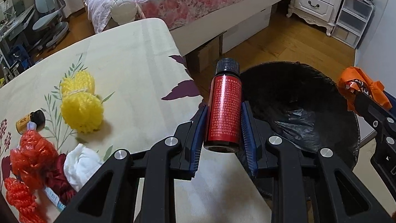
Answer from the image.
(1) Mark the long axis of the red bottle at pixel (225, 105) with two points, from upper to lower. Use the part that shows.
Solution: (231, 58) and (220, 152)
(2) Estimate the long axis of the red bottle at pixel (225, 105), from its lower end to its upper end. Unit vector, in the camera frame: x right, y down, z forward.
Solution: x=0.19, y=-0.90, z=0.40
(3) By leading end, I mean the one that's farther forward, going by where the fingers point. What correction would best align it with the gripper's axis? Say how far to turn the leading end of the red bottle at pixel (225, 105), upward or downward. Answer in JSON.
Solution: {"turn": "down", "degrees": 35}
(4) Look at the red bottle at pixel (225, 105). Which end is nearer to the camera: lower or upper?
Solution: Lower.
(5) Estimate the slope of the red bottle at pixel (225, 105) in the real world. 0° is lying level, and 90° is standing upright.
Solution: 7°.
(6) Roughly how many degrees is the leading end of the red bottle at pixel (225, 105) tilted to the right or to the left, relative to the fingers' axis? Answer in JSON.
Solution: {"direction": "right", "degrees": 8}
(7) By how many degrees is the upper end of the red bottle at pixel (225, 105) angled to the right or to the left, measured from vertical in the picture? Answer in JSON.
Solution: {"direction": "right", "degrees": 7}
